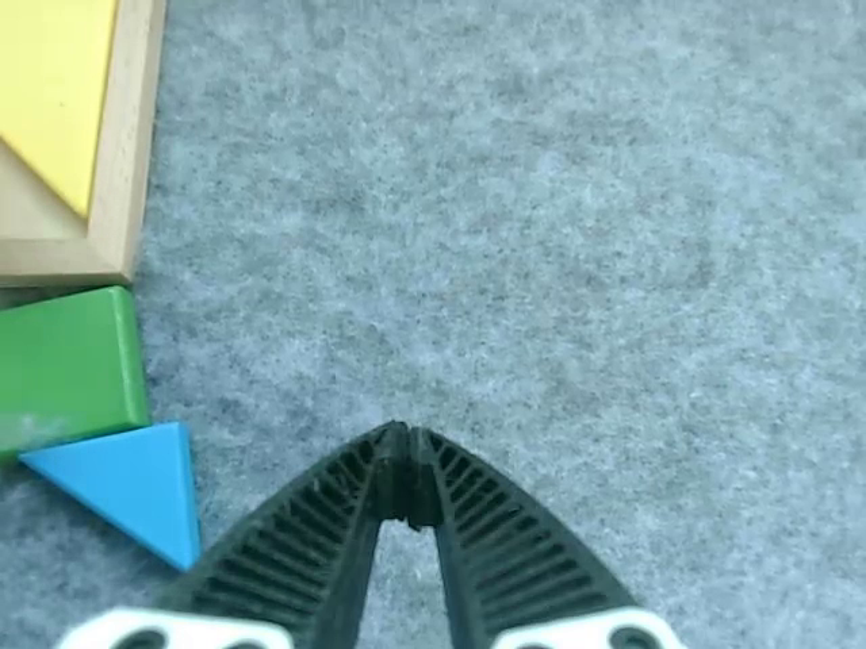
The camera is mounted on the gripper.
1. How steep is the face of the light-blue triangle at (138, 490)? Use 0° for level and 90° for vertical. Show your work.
Normal (right, down, forward): [0.06, -0.27, -0.96]
Up: [0.02, -0.27, -0.96]
Result: 2 deg
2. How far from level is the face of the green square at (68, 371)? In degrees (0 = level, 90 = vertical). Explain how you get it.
Normal (right, down, forward): [0.03, -0.29, -0.96]
Up: [0.02, -0.27, -0.96]
Result: 1 deg
